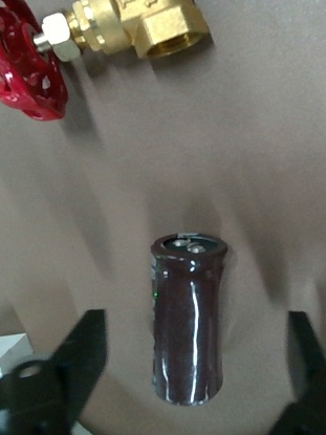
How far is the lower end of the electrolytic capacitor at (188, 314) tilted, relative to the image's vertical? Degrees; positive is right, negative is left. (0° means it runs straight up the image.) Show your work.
Ends: lower (185, 405); upper (190, 234)
Result: -1
